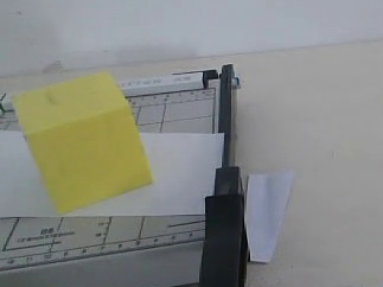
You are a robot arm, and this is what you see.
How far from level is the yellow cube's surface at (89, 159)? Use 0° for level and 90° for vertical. 89 degrees
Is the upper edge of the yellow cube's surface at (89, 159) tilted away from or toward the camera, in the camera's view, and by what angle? 28 degrees toward the camera
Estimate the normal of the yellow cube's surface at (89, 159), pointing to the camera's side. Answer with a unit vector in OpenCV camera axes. x=0.32, y=0.44, z=-0.84
